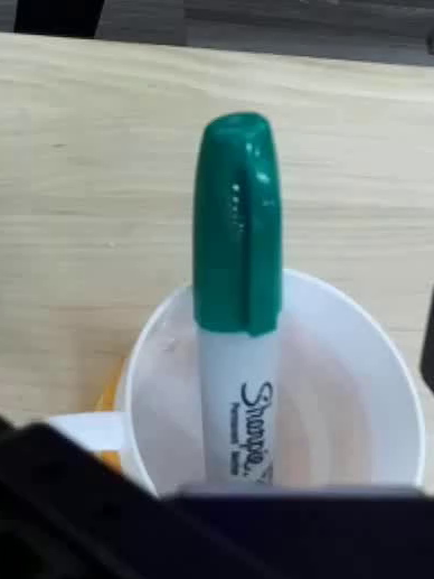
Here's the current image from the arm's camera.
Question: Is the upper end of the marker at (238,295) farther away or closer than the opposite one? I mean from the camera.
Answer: Closer

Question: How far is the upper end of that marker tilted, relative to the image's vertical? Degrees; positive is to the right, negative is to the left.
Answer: -1

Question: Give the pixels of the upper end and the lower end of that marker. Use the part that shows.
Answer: (236,113) and (239,483)

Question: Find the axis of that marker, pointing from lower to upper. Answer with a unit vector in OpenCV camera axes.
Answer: (-0.01, -0.88, -0.48)

